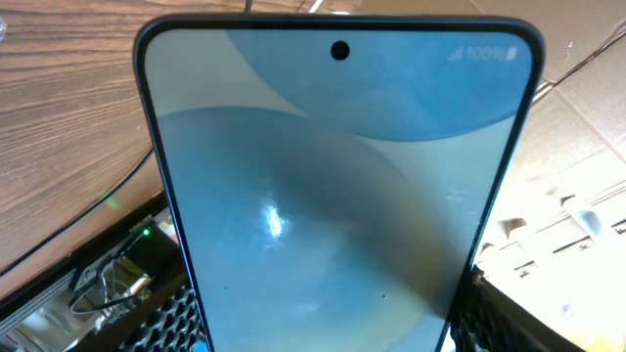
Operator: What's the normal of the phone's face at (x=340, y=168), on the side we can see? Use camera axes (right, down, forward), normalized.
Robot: x=-0.04, y=0.46, z=-0.89
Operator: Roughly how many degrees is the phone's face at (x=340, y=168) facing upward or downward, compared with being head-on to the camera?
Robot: down by 26°
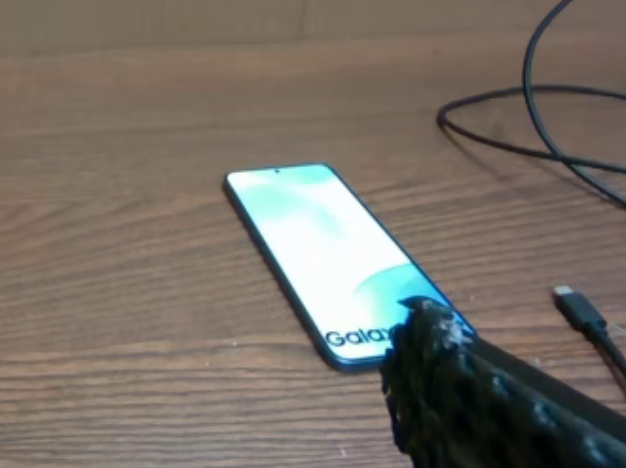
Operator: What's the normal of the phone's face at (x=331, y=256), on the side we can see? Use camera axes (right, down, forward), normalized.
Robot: x=0.18, y=-0.77, z=-0.62
